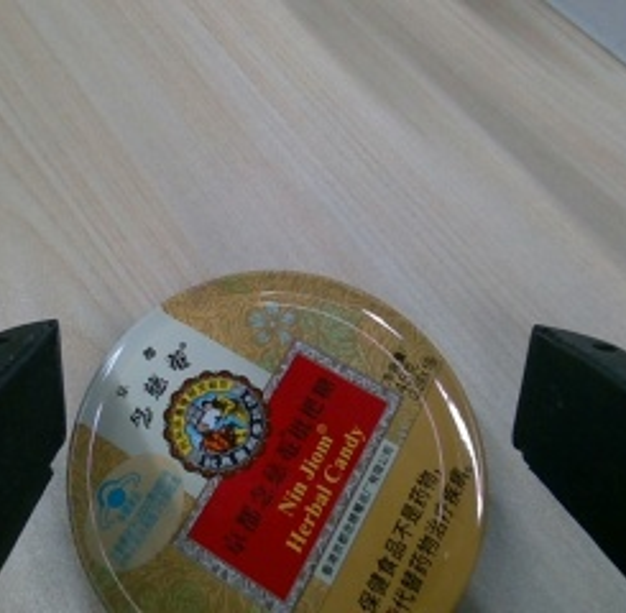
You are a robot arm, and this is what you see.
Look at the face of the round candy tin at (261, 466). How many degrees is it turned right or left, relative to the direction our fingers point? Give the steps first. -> Normal (right, down, forward): (0.10, -0.38, -0.92)
Fingers: (-0.14, -0.31, 0.94)
Result: left by 3 degrees
